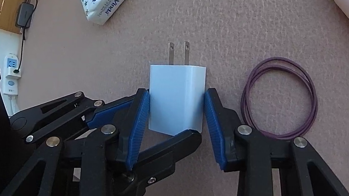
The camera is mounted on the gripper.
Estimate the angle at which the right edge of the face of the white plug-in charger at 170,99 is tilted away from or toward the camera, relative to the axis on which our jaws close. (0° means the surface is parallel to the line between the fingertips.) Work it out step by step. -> Normal (right, down, forward): [-0.48, 0.11, -0.87]
Line between the fingertips: [1.00, 0.00, 0.00]
Result: toward by 28°
